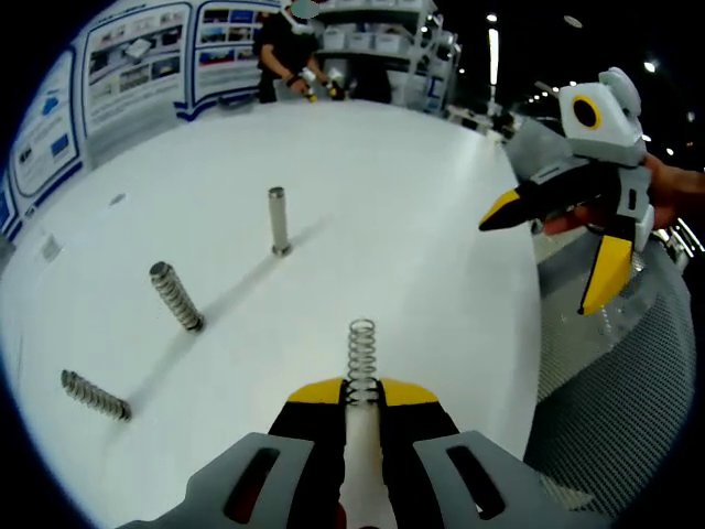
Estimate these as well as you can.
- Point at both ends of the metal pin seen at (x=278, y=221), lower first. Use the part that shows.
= (x=282, y=256) and (x=275, y=187)
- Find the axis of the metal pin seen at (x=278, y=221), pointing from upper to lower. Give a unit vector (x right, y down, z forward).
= (-0.12, 0.68, 0.72)
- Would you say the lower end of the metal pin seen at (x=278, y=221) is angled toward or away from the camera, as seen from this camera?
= Away from the camera
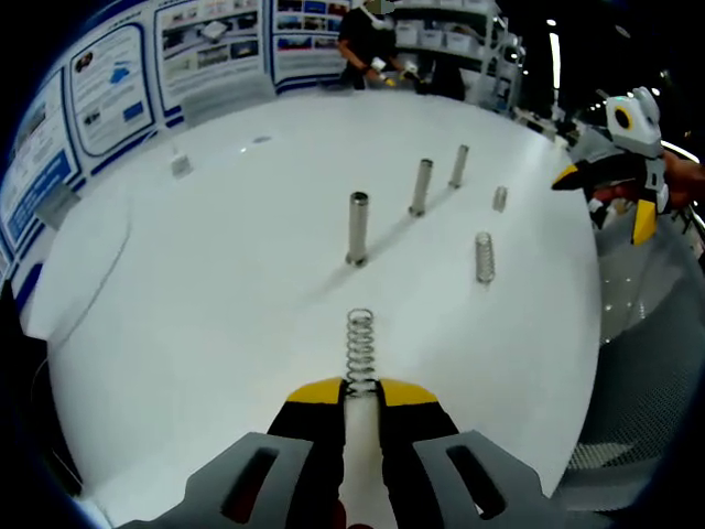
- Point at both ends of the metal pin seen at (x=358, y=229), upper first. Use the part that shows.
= (x=360, y=192) and (x=356, y=266)
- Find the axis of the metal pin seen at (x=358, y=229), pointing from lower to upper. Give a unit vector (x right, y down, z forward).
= (0.02, -0.66, -0.75)
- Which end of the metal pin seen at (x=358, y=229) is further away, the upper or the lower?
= The lower end
